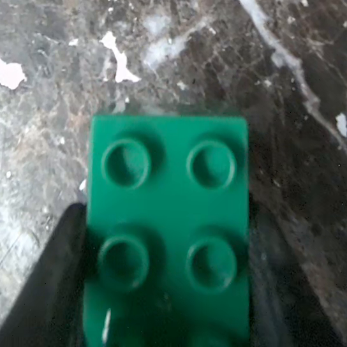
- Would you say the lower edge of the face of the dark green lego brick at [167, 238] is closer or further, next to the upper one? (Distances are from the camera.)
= Further
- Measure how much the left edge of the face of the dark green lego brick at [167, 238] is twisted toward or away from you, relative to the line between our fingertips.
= 3° away from me
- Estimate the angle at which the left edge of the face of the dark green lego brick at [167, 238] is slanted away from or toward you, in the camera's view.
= 2° away from me
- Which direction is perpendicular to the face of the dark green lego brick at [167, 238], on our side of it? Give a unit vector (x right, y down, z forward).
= (-0.02, 0.15, -0.99)
